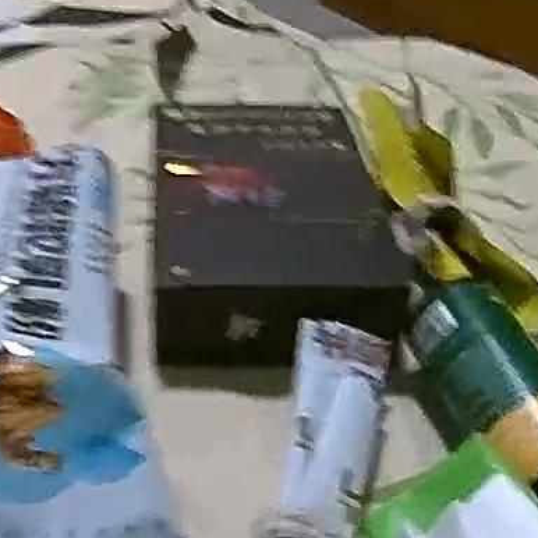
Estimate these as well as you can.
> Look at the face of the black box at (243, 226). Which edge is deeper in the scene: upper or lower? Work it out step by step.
Normal (right, down, forward): [0.07, -0.81, -0.58]
Result: Upper.
